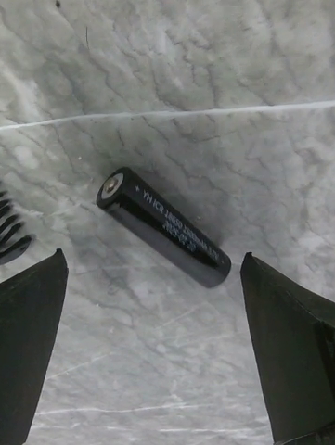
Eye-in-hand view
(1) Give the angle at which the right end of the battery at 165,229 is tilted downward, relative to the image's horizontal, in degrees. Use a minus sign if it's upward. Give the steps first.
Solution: Ends: right 225,279; left 106,180
Result: 40
